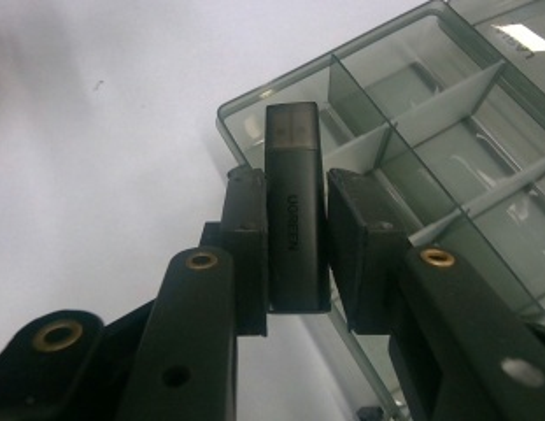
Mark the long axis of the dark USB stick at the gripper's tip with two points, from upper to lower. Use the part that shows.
[291, 103] and [299, 312]

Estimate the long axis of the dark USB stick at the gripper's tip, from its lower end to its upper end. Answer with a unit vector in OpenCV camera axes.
[-0.02, -0.94, 0.33]

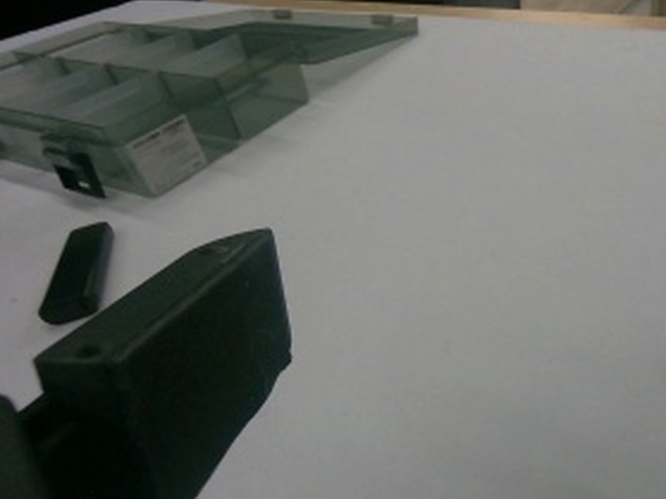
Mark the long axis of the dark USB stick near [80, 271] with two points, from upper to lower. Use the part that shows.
[98, 221] and [61, 323]

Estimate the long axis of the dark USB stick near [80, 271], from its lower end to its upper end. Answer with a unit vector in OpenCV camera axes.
[-0.14, -0.56, 0.81]

